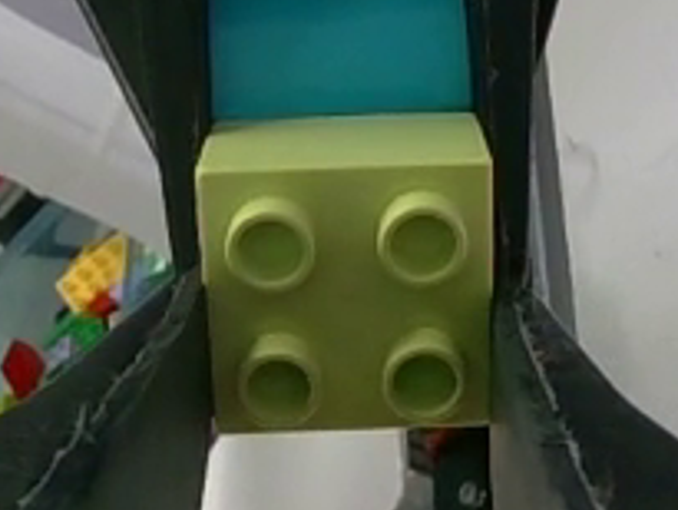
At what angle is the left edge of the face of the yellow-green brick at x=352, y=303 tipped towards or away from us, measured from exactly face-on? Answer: towards by 2°
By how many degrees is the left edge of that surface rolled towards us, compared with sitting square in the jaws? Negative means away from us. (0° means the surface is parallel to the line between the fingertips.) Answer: 4
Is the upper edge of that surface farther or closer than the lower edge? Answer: closer
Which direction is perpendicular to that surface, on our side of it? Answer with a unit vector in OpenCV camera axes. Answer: (0.02, 0.33, -0.94)
